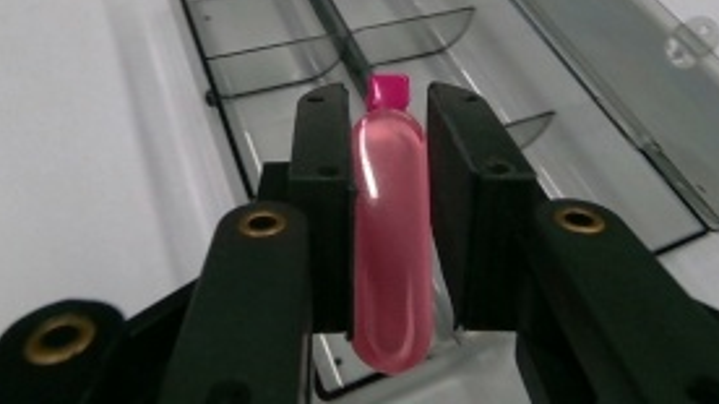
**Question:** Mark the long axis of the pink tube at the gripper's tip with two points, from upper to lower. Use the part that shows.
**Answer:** [386, 76] and [395, 374]

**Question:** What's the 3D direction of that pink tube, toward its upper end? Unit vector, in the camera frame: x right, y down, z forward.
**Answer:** x=0.00, y=-0.97, z=0.26

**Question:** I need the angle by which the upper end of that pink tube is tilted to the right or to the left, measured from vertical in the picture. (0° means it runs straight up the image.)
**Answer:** 2° left

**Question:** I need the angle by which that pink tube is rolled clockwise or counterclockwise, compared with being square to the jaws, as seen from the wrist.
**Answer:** 0°

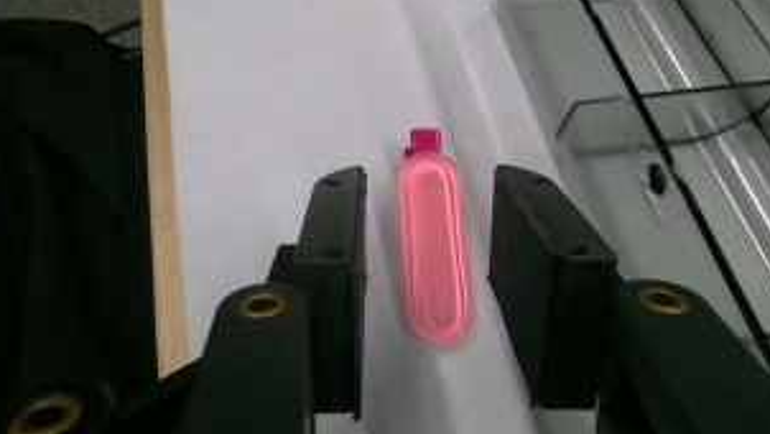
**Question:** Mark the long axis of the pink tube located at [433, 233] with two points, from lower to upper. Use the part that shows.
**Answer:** [445, 343] and [421, 128]

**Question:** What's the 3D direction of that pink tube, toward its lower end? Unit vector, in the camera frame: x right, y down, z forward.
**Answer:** x=0.09, y=0.97, z=-0.22

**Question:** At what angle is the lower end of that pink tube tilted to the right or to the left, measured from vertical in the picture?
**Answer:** 6° right

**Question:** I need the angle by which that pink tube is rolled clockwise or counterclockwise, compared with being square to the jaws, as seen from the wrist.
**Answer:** 6° CCW

